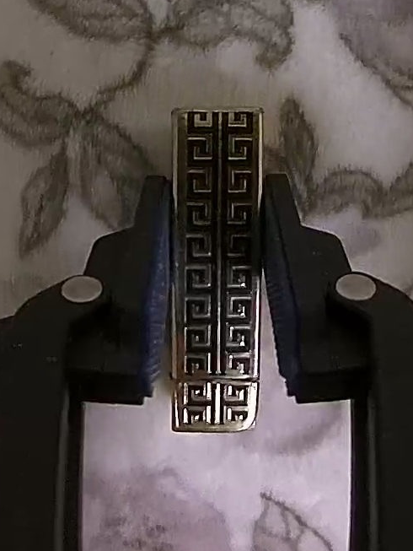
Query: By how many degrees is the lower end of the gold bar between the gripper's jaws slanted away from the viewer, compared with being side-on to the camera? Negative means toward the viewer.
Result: 12
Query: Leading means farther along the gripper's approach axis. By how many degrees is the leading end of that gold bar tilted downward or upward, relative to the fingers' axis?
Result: 62 degrees upward
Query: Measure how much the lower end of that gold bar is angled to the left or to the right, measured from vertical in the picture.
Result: 1 degree to the left
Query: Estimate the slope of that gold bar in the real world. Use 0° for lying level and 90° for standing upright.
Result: 1 degree
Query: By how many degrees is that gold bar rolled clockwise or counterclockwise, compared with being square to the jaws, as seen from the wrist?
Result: 1 degree clockwise
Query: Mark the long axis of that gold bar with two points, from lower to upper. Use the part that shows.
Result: (210,432) and (218,108)
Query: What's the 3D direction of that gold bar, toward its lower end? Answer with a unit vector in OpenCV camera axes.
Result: [-0.02, 0.98, 0.20]
